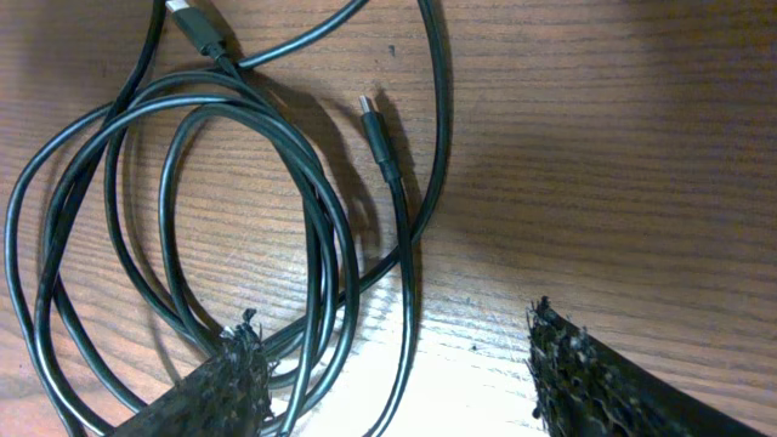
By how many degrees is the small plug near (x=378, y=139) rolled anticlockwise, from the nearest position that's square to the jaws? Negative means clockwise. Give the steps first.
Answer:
Ends: upper (x=362, y=95); lower (x=394, y=181)
Axis, lower to upper (right, down, forward): x=-0.34, y=-0.93, z=0.12
Fingers: x=0.00, y=-0.42, z=0.91
Result: 23
